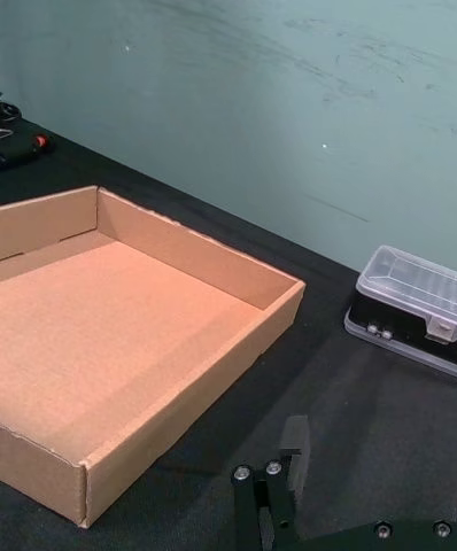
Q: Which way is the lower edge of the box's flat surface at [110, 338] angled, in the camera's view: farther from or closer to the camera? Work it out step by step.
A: Normal (right, down, forward): [0.17, -0.84, -0.51]
Result: closer to the camera
